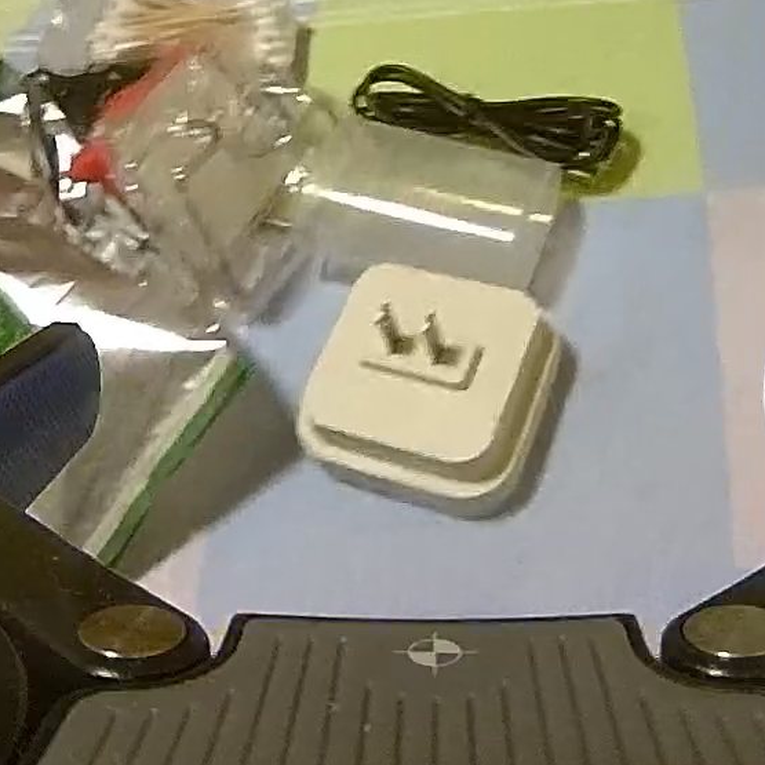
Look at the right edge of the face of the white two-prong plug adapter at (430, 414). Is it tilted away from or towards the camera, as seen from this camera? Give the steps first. Normal (right, down, forward): (-0.22, -0.43, -0.87)
Result: towards
